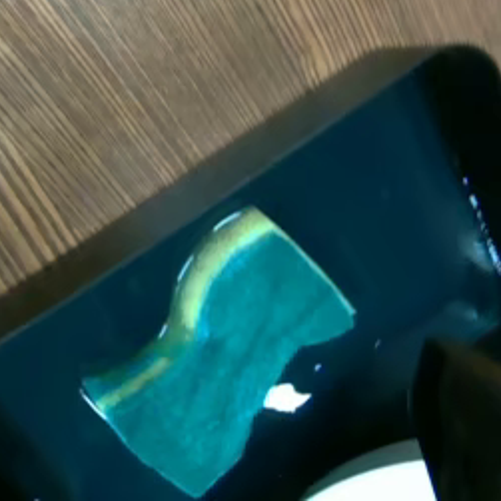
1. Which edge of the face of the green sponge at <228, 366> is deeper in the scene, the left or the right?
Right
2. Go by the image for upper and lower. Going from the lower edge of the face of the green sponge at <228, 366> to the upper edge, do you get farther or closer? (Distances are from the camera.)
Closer
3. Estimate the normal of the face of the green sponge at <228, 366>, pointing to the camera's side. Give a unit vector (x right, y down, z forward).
[0.41, 0.39, -0.83]
